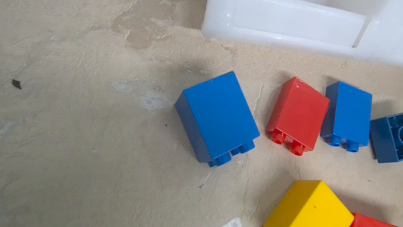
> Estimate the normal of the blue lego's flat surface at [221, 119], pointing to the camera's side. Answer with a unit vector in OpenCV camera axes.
x=0.21, y=-0.20, z=-0.96
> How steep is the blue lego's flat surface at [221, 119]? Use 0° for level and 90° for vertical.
0°.
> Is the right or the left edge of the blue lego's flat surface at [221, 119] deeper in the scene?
Right.
